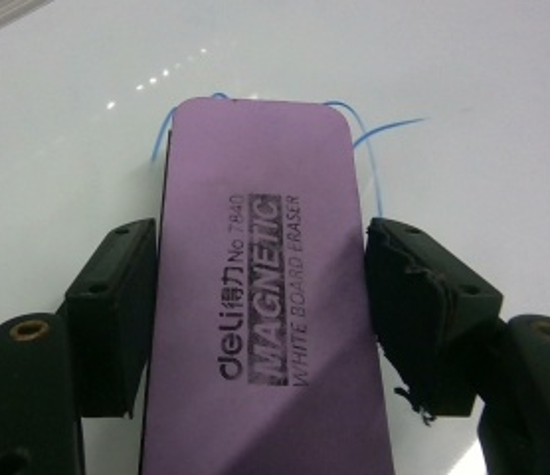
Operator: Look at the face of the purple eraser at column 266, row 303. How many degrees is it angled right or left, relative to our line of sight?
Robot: 8° right
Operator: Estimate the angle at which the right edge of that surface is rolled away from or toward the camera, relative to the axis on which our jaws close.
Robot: 2° away from the camera
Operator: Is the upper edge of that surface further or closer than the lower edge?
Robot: further
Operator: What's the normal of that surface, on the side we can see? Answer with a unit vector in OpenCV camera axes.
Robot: (0.15, -0.42, -0.89)
